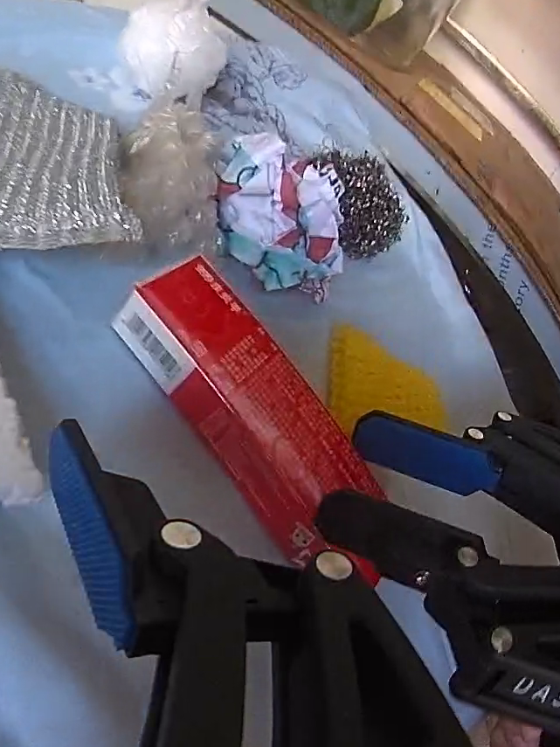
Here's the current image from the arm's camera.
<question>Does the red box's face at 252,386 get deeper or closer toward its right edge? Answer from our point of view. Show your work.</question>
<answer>Normal (right, down, forward): [0.58, -0.47, -0.67]
Result: Deeper</answer>
